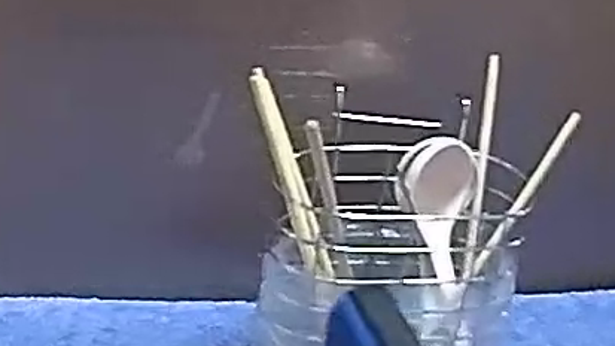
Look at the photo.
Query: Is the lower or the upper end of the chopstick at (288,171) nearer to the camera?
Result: upper
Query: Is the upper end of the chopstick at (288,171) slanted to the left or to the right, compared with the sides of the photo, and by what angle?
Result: left by 18°
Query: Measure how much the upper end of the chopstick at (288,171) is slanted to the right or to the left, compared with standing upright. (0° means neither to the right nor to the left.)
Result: left by 24°
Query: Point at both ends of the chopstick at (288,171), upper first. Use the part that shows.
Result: (254,67) and (320,276)
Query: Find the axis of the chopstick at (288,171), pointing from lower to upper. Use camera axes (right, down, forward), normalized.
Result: [-0.30, -0.94, -0.19]
